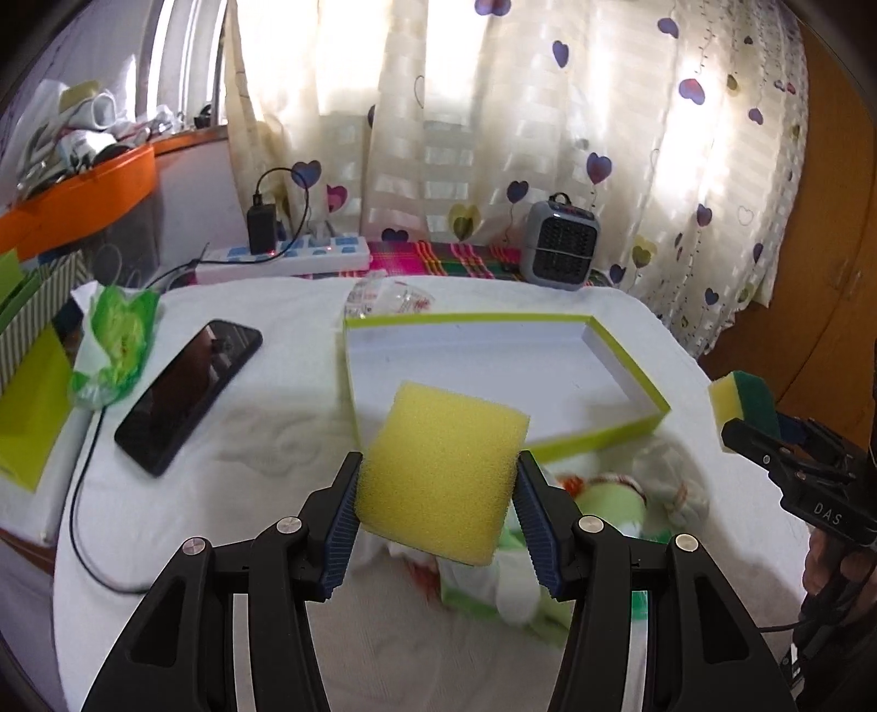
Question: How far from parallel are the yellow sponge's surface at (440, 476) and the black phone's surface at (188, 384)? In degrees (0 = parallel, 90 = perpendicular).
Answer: 7 deg

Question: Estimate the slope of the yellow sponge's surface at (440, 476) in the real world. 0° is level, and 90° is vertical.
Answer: 10 deg

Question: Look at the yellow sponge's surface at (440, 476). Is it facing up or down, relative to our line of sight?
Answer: Up

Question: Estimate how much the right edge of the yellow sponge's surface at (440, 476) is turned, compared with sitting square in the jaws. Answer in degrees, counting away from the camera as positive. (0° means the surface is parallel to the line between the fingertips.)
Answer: 5

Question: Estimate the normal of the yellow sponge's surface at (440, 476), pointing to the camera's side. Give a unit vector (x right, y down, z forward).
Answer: [0.10, -0.63, -0.77]

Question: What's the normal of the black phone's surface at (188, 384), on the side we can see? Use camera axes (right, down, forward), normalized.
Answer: [0.12, -0.71, -0.69]

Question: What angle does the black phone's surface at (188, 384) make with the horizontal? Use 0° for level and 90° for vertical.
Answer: 4 deg

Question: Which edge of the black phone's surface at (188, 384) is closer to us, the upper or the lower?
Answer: Lower

